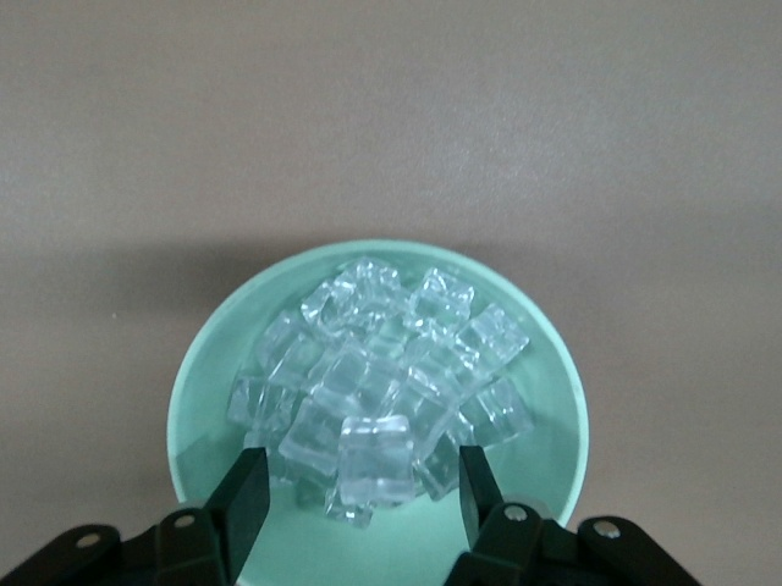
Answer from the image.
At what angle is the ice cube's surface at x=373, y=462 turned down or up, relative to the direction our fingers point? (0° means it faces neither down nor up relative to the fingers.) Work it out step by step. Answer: Normal (right, down, forward): x=0.01, y=-0.07, z=-1.00
Fingers: x=0.00, y=-0.11, z=0.99
Result: Up by 10°
